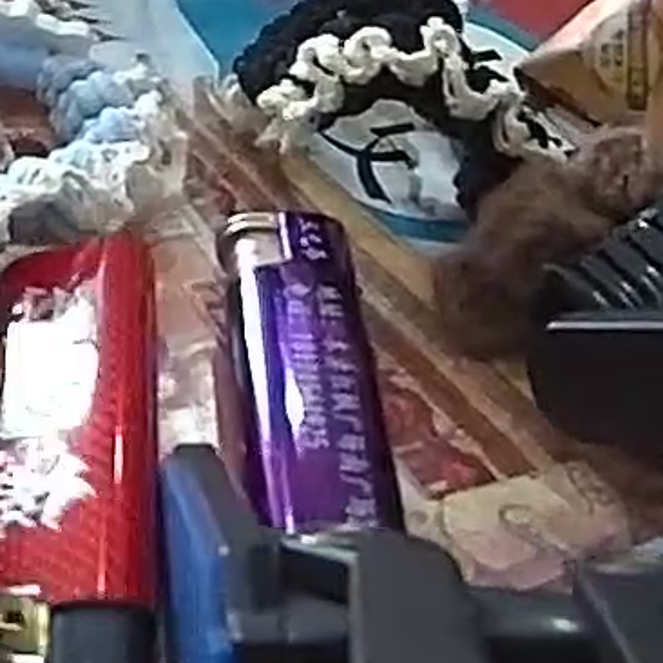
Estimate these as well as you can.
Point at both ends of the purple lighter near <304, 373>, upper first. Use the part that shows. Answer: <282, 208> and <323, 538>
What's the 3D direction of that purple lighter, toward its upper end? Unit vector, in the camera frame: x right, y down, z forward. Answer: (-0.11, -0.68, 0.73)
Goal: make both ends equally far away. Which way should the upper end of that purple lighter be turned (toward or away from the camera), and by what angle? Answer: turn it toward the camera by 46°
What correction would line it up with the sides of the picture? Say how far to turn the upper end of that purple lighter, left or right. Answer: turn it right by 7°
